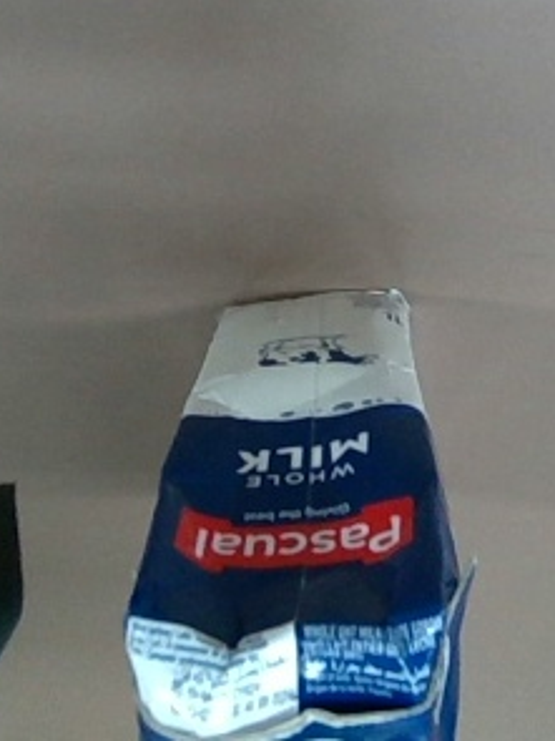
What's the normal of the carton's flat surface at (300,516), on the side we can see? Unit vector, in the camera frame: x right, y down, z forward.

(-0.09, -0.91, -0.40)

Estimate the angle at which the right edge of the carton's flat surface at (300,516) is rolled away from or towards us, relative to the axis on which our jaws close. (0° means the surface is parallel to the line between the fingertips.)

3 degrees towards

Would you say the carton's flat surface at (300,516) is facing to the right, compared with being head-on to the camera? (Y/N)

N

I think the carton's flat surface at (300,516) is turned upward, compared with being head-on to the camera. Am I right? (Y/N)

Y

